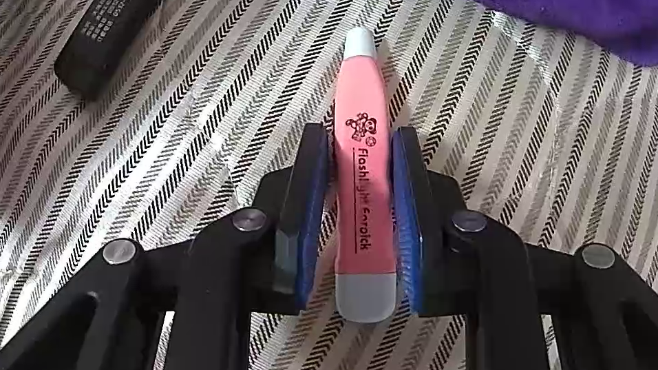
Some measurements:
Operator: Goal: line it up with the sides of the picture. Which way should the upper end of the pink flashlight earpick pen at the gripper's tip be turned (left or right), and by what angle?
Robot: turn it 2 deg right
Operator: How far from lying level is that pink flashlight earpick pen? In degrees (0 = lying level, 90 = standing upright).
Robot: 1 deg
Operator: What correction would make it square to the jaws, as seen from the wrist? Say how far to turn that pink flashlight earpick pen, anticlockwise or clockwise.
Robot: turn it 3 deg clockwise
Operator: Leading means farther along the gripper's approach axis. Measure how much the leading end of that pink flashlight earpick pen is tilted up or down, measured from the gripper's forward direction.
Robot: 48 deg up
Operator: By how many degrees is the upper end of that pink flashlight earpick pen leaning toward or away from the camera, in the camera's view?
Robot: 8 deg away from the camera
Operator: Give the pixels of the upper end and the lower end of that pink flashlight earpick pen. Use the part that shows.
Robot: (x=357, y=27) and (x=368, y=323)
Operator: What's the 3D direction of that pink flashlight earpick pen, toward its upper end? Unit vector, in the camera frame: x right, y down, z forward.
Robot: (-0.01, -0.99, 0.11)
